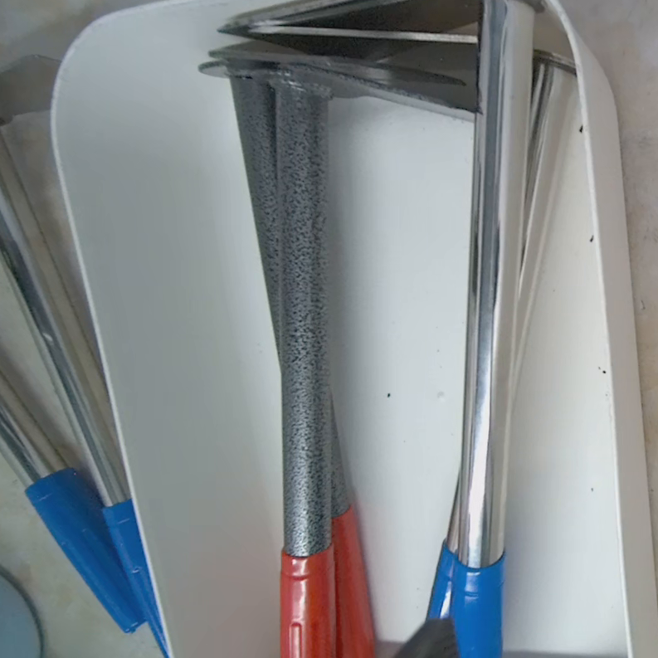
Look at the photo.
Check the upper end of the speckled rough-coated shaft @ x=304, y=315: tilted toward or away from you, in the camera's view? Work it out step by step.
Ends: upper x=300, y=77; lower x=308, y=555
Axis, lower to upper (right, down, forward): (-0.02, -0.98, -0.20)
Result: toward
